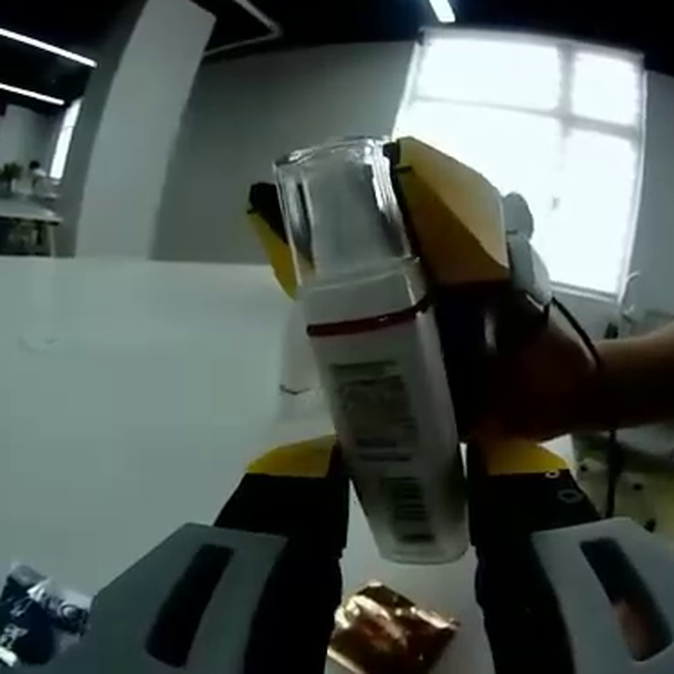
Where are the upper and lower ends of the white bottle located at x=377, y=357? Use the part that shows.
x=330, y=143 and x=434, y=564
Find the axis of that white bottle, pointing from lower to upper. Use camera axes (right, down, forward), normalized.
x=-0.24, y=-0.94, z=-0.23
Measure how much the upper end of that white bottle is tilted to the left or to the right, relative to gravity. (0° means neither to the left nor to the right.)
To the left by 24 degrees.
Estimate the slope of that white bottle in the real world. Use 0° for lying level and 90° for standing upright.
66 degrees.
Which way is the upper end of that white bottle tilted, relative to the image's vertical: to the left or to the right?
To the left.
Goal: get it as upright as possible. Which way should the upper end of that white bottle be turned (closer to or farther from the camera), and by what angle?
Turn it farther from the camera by 3 degrees.
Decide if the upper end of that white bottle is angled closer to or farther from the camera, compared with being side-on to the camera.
Closer to the camera.
